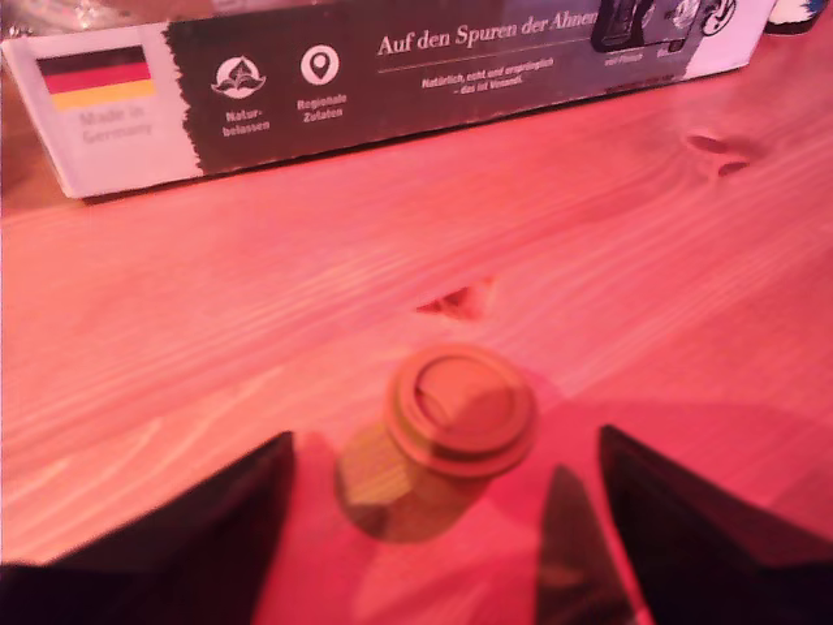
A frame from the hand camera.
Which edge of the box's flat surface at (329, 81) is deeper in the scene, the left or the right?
right
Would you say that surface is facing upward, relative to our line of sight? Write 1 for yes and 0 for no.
0
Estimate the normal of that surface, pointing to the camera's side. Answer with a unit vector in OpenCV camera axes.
[0.44, 0.70, -0.56]
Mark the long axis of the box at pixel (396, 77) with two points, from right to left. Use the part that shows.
(769, 28) and (27, 126)
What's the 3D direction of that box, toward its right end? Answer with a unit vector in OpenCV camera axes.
[0.89, -0.27, 0.37]
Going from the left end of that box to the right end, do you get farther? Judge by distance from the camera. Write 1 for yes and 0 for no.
1
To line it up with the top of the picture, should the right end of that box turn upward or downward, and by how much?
turn it down by 8 degrees
